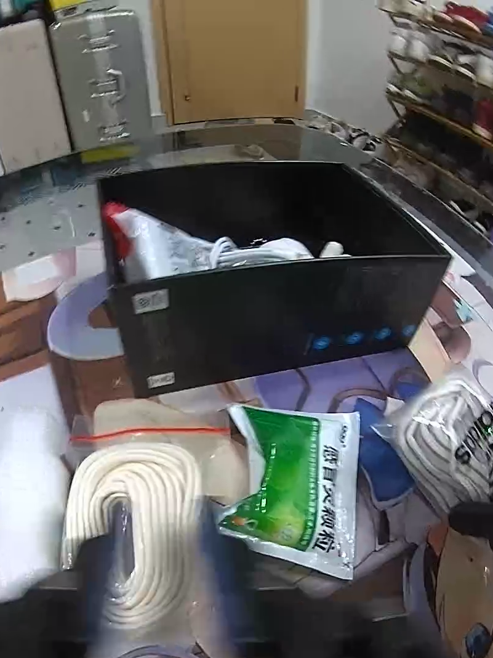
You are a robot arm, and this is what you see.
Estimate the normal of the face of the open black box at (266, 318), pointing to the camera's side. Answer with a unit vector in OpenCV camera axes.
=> (0.32, 0.69, -0.64)
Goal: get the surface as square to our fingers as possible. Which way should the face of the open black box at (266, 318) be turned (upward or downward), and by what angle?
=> turn it up by 41°
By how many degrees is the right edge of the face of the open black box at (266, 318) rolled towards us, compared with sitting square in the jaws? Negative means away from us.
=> -11
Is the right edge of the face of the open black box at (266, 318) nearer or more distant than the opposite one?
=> more distant
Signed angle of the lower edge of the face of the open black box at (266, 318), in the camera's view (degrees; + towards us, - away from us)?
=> -46
